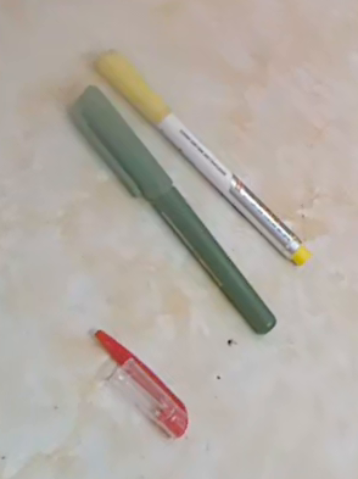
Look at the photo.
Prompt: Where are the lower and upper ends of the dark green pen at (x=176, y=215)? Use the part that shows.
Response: (x=271, y=329) and (x=76, y=95)

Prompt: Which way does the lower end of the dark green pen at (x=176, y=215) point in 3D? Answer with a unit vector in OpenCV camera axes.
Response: (0.64, 0.77, -0.07)

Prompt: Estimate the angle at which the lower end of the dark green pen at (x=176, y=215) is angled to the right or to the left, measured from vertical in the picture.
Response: 40 deg right.

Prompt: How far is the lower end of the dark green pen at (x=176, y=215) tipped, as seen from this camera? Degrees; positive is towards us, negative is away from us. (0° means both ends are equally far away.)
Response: 5

